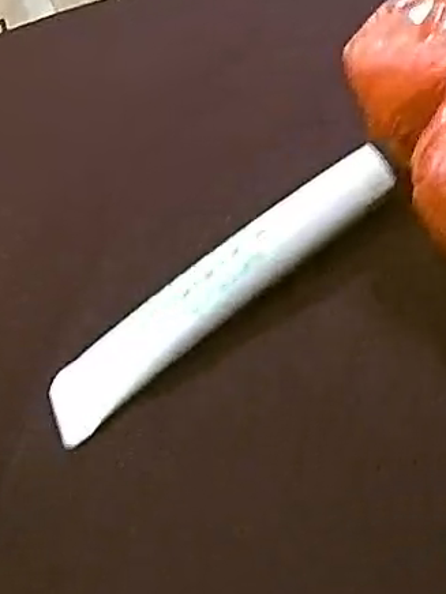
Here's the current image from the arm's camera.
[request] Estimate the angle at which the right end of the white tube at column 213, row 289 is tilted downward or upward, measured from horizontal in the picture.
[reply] 39° up.
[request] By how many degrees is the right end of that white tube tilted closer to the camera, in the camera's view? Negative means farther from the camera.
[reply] 6
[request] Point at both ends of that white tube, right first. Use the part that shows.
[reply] column 388, row 160 and column 51, row 430
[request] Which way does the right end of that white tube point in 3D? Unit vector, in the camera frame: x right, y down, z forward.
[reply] [0.80, -0.60, -0.09]
